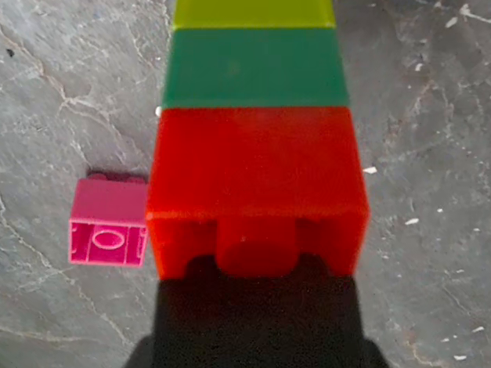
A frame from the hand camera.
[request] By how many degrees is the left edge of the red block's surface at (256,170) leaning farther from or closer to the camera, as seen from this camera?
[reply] 1 degree closer
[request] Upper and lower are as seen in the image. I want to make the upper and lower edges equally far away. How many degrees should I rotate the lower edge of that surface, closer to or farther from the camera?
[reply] Turn it 34 degrees farther from the camera
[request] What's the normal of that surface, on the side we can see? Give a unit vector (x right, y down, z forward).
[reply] [0.00, -0.54, -0.84]
